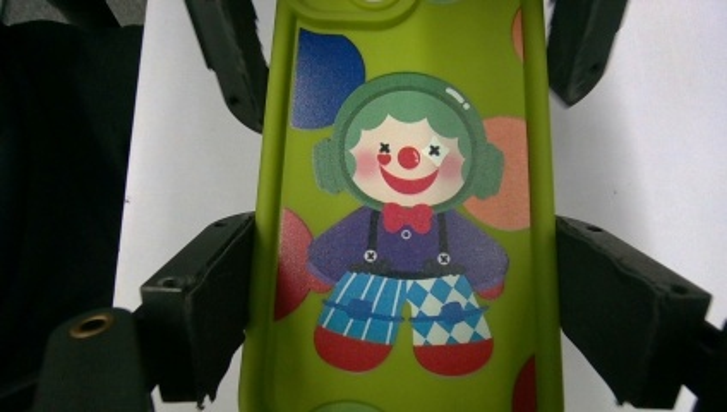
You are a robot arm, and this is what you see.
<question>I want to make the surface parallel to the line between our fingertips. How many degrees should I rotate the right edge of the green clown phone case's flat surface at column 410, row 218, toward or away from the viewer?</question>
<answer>turn it 2 degrees away from the viewer</answer>
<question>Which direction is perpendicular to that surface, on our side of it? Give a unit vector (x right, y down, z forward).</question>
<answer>(-0.02, -0.16, -0.99)</answer>
